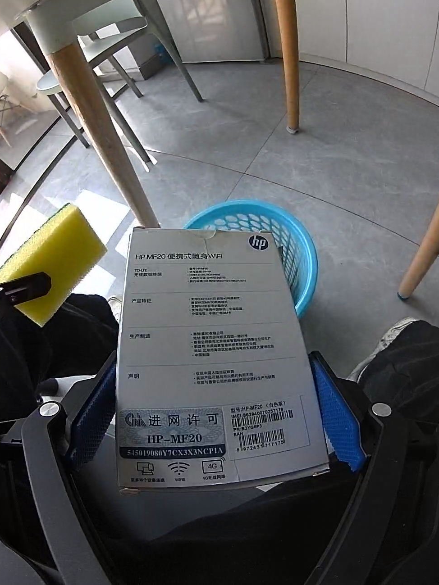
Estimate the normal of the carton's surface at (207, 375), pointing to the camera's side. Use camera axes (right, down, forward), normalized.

x=0.13, y=-0.51, z=-0.85

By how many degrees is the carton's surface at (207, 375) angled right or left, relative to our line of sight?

5° right

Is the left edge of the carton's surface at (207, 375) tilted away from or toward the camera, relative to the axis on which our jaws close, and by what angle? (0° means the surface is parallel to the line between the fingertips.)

6° toward

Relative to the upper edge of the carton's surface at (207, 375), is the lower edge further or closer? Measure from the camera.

closer

